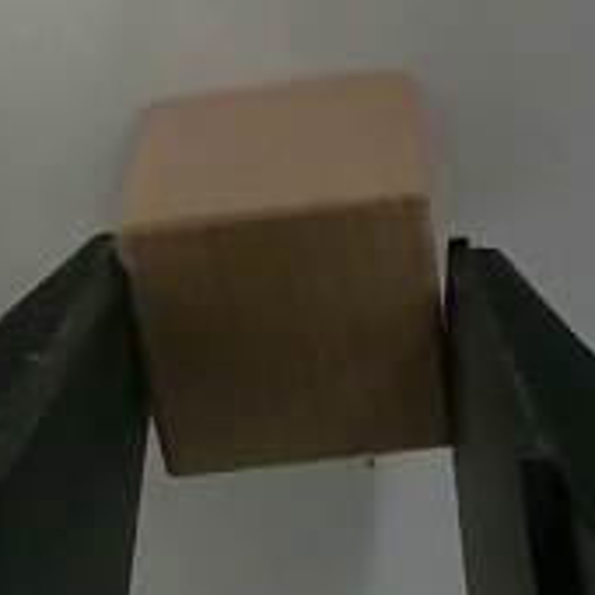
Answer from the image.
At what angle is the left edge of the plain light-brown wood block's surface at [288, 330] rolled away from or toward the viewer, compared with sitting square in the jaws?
0°.
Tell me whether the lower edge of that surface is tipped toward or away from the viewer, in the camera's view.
Away.
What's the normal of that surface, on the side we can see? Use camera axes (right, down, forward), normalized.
x=-0.04, y=0.53, z=-0.85
